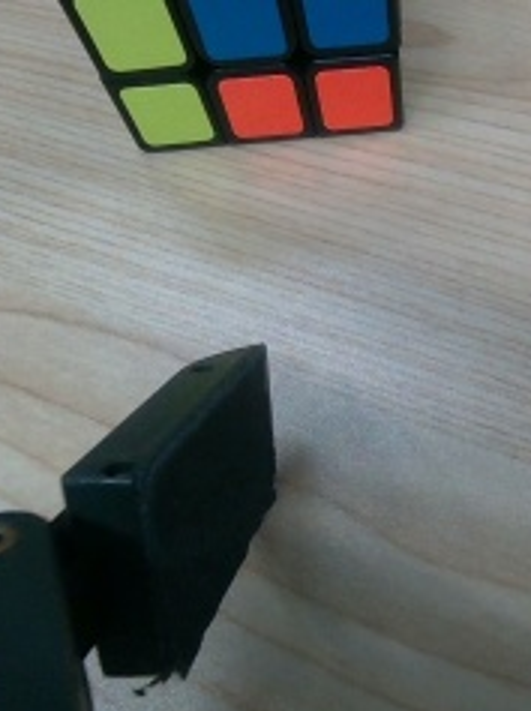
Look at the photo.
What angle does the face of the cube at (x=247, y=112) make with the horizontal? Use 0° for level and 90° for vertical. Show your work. Normal (right, down, forward): (-0.03, 0.84, -0.54)
Up: (-0.25, -0.47, -0.85)
Result: 86 degrees
